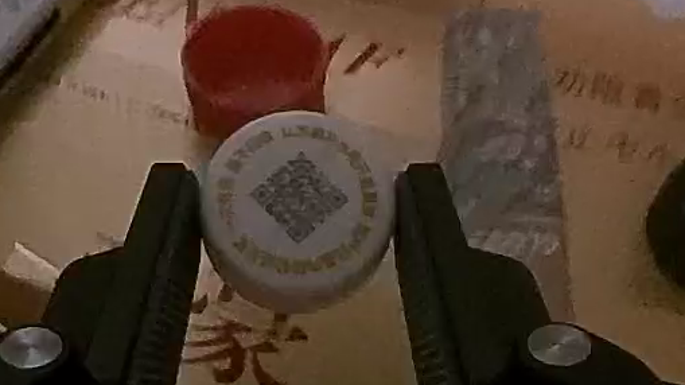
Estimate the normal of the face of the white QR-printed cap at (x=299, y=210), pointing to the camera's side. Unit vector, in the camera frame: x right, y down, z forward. [0.04, -0.33, -0.94]
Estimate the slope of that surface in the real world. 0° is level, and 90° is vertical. 9°
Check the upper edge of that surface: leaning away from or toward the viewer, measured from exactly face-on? away
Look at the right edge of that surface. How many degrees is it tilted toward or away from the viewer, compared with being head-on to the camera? 0°
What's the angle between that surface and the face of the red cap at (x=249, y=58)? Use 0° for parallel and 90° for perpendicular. 7°
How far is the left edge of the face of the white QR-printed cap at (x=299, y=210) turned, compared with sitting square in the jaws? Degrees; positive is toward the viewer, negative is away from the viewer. 0
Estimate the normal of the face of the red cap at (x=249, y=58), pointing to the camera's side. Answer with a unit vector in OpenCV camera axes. [-0.04, -0.41, -0.91]
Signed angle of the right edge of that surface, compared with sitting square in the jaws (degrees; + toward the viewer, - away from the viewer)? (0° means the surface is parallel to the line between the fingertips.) 5
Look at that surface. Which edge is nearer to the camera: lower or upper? lower
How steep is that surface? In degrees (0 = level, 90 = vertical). 4°
